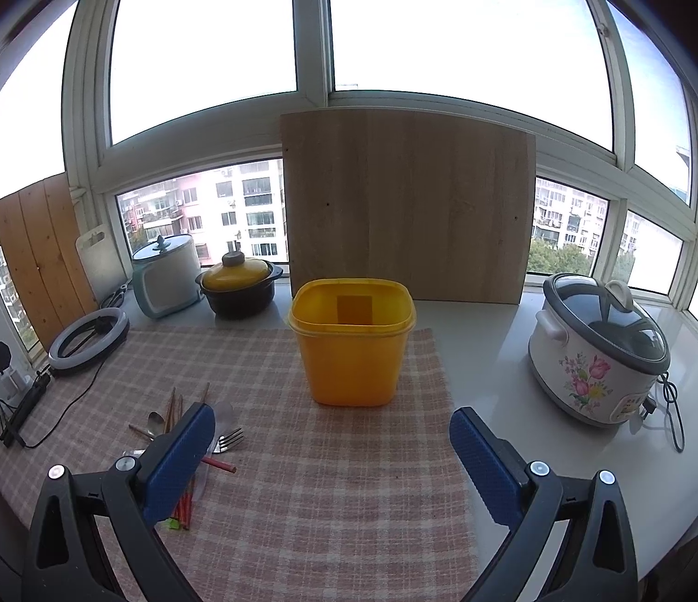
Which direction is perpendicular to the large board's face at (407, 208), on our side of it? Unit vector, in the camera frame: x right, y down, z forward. [-0.06, 0.39, -0.92]
